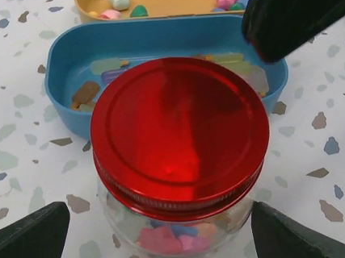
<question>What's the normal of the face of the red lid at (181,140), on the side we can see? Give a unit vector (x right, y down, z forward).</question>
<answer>(0.01, -0.54, -0.84)</answer>
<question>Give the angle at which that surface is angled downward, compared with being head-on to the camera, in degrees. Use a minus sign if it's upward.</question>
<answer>-31</answer>
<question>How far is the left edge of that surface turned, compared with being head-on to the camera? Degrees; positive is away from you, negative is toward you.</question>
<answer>-2</answer>
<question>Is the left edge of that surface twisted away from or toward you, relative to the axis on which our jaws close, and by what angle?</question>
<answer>0 deg</answer>
